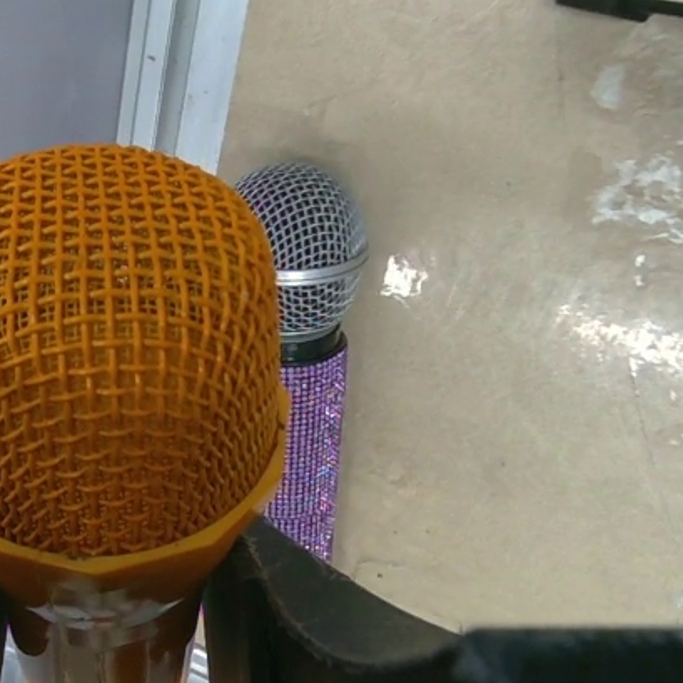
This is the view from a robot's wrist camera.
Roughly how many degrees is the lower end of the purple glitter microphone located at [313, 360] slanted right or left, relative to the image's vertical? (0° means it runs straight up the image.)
1° left.
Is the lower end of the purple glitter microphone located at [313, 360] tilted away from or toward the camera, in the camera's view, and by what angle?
32° away.
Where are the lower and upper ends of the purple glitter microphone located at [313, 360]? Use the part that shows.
[309, 559] and [317, 161]
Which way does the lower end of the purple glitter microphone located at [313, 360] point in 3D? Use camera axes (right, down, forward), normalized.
[-0.03, 0.88, 0.46]
